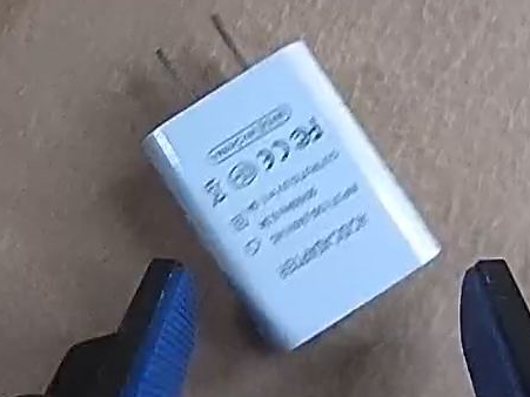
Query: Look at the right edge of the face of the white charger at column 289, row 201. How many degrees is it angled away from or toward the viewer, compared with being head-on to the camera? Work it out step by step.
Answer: Normal (right, down, forward): x=-0.10, y=-0.04, z=-0.99
Result: Toward the viewer by 4 degrees
